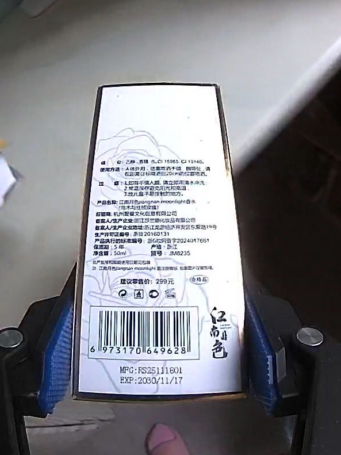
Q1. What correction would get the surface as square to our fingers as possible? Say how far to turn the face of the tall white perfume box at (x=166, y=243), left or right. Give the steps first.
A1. Normal (right, down, forward): [0.02, -0.37, -0.93]
Fingers: [-0.03, -0.37, 0.93]
Result: Turn it 1° right.

